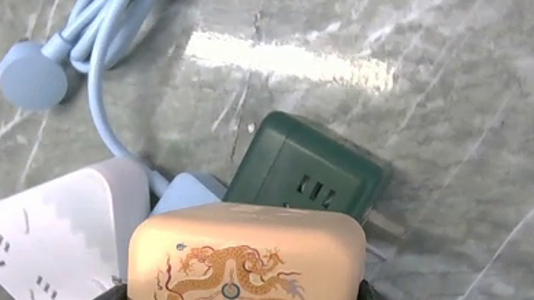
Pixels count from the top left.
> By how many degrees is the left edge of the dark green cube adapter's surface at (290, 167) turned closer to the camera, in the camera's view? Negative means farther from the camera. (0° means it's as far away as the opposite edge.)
-17
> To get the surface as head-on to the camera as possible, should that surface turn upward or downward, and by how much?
0°
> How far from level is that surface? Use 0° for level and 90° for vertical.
1°
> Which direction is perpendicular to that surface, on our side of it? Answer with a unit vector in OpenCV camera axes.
(-0.34, -0.02, -0.94)
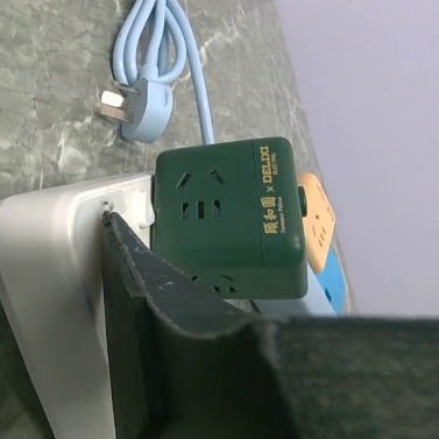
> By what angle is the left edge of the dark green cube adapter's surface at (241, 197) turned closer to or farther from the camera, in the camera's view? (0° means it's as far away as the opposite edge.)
2° farther
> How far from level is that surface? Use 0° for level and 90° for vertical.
69°
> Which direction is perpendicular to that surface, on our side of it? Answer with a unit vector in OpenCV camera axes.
(-0.07, -0.23, -0.97)
